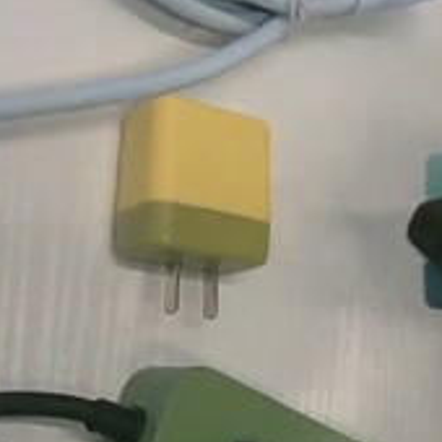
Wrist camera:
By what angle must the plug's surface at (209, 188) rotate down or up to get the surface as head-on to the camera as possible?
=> Turn it 14° down
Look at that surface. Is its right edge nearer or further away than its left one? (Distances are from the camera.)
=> Further away
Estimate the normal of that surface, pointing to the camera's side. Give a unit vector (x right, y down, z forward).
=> (0.54, -0.18, -0.82)
